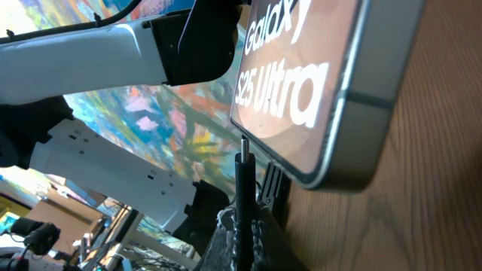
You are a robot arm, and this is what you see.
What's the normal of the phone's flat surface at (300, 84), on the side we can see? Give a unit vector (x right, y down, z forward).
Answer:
[-0.96, -0.17, -0.24]
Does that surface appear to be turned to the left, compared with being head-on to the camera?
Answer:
Yes
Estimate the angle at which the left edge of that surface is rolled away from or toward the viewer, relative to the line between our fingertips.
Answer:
Away by 73°
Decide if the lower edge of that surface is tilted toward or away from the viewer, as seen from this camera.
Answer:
Toward
